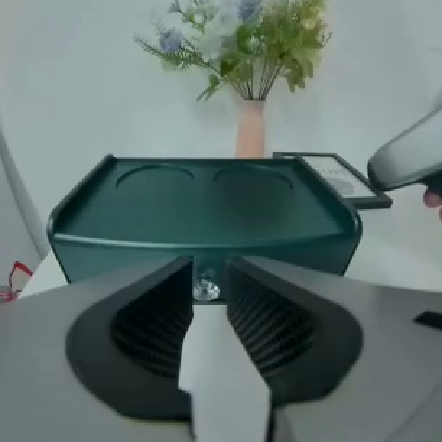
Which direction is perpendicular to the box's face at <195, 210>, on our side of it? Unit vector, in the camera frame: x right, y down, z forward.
[0.06, -0.76, -0.65]
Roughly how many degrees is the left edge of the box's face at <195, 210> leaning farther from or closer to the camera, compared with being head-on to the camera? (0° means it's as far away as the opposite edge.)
0°
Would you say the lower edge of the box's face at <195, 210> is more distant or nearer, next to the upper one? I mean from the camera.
Nearer
